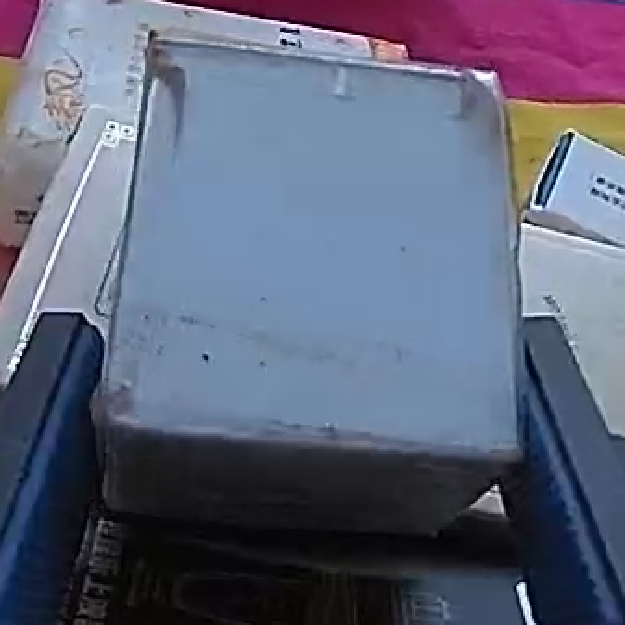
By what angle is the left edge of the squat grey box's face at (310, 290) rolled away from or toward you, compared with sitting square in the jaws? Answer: Toward by 4°.
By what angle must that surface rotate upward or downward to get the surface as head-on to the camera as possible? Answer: Turn it down by 22°.
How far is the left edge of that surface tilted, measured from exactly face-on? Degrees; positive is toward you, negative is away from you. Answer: 6
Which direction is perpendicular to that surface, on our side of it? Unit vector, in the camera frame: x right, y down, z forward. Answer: [0.10, -0.35, -0.93]
